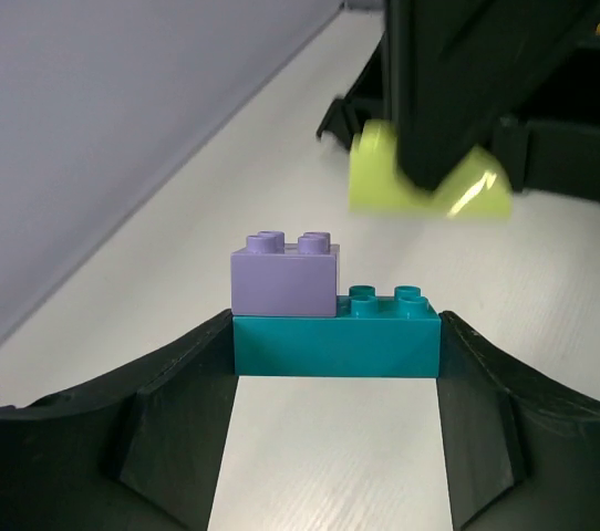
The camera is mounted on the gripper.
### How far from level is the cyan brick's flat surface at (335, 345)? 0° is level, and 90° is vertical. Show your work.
Normal (right, down, forward): [-0.12, 0.17, -0.98]
Up: [-0.33, -0.56, -0.76]
Result: 47°

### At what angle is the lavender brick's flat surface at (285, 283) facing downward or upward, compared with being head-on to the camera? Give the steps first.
Normal (right, down, forward): [-0.14, 0.17, -0.98]
Result: 13° downward

